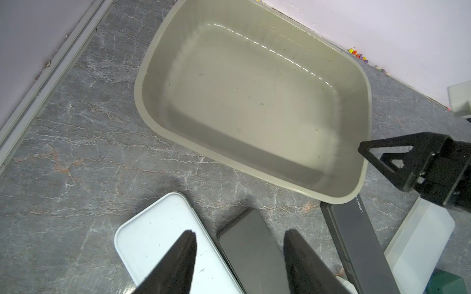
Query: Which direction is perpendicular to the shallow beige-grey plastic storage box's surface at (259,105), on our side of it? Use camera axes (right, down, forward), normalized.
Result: x=0.22, y=-0.20, z=-0.95
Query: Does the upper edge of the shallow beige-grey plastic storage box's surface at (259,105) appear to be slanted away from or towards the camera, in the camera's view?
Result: away
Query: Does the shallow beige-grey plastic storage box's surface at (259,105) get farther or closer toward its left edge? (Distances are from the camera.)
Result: closer
